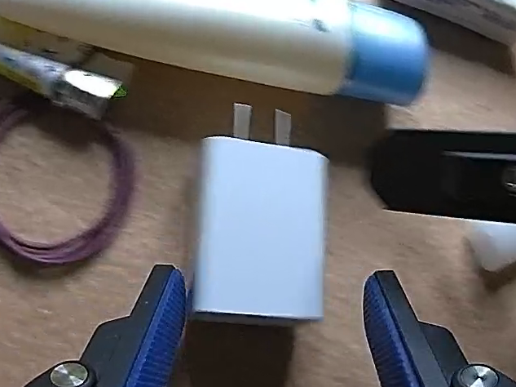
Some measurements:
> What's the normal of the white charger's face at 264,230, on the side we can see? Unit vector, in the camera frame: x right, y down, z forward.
x=0.26, y=-0.36, z=-0.90
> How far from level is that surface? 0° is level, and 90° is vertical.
1 deg.
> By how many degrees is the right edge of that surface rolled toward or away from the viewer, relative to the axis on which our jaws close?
16 deg away from the viewer.
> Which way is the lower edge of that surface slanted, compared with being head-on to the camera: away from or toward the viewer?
Toward the viewer.
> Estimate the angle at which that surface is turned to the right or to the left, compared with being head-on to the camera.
17 deg to the right.
